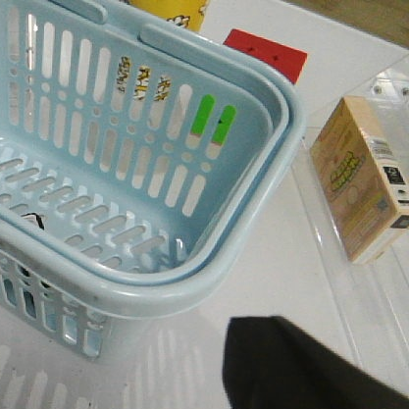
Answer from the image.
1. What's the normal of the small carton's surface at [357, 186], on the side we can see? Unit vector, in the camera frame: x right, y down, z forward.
(-0.95, -0.06, -0.30)
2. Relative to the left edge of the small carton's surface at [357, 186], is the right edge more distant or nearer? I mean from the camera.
Nearer.
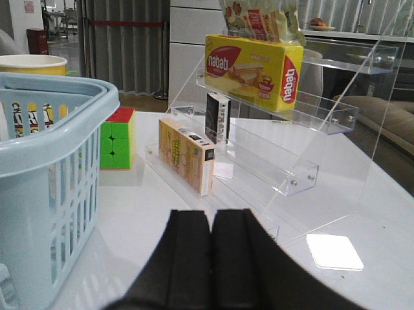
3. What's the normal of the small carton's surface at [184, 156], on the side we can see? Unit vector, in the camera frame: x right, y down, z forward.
(-0.84, 0.16, -0.52)
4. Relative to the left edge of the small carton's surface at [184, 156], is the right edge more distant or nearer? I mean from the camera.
Nearer.
